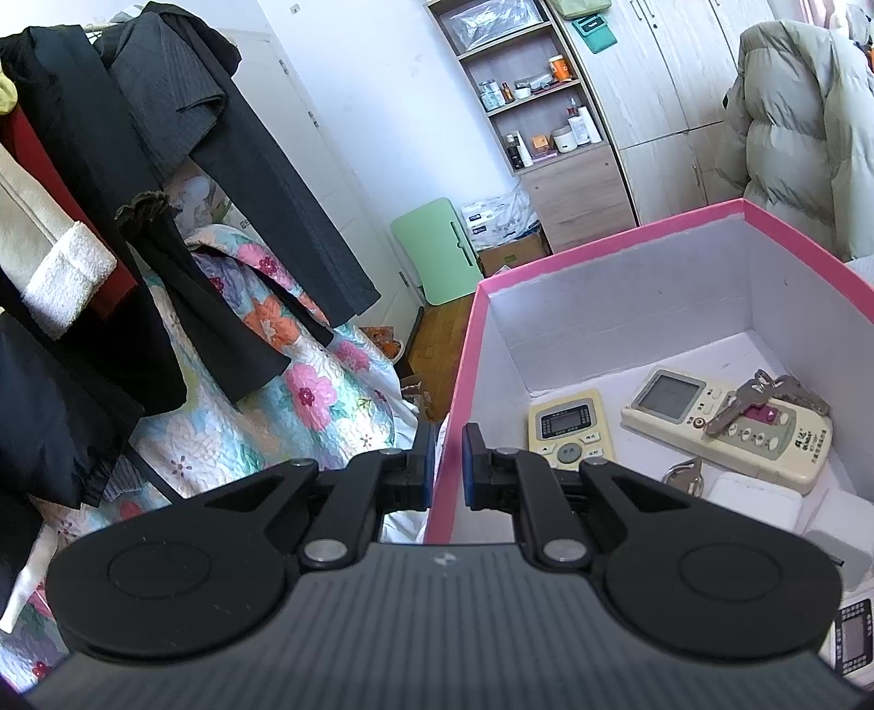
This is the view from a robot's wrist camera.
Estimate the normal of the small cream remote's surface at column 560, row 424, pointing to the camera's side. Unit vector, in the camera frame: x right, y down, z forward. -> x=-0.42, y=-0.77, z=-0.49
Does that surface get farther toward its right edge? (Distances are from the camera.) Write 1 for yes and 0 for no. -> 0
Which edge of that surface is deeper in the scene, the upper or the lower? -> Upper.
